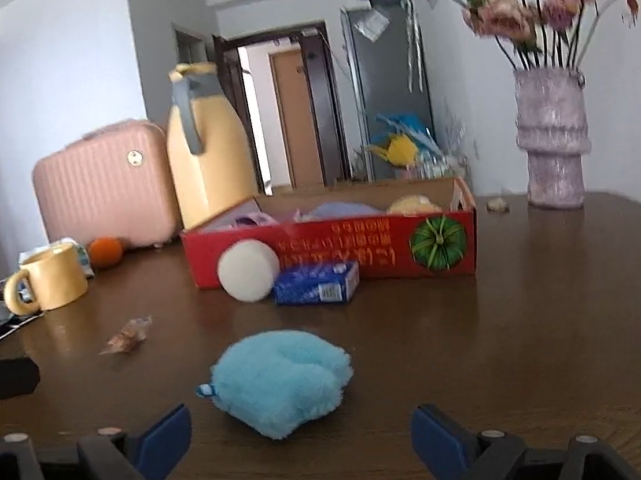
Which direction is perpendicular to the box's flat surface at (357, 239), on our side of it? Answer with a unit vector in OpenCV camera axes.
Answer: (-0.21, 0.33, -0.92)
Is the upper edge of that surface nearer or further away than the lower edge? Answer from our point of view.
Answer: nearer
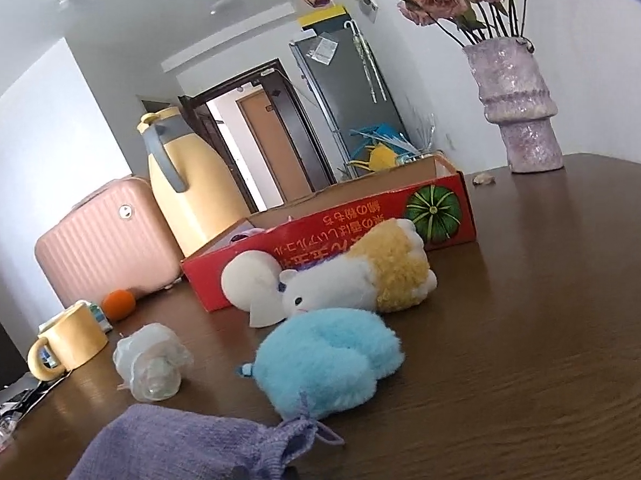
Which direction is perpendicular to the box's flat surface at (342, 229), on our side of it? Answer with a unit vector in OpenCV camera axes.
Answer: (-0.15, 0.32, -0.94)
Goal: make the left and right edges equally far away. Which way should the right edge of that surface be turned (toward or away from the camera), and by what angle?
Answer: turn it away from the camera by 6°
